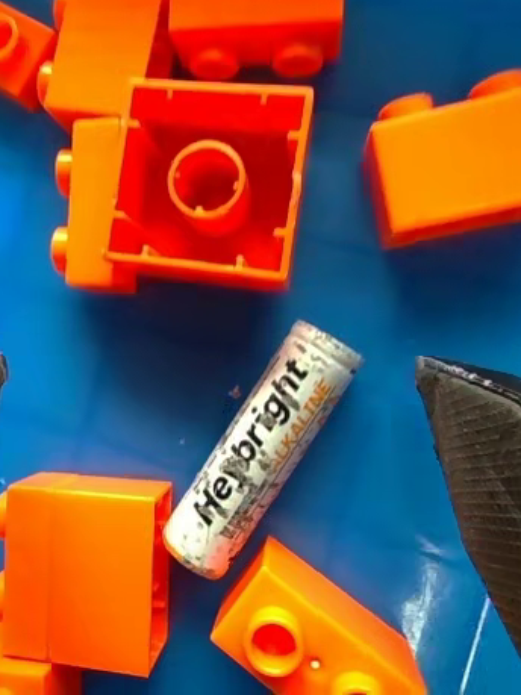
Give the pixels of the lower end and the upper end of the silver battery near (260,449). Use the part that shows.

(186,566) and (330,335)

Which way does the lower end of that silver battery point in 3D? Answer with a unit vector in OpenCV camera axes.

(-0.52, 0.85, -0.01)

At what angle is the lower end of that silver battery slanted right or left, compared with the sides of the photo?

32° left

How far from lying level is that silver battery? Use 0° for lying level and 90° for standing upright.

1°

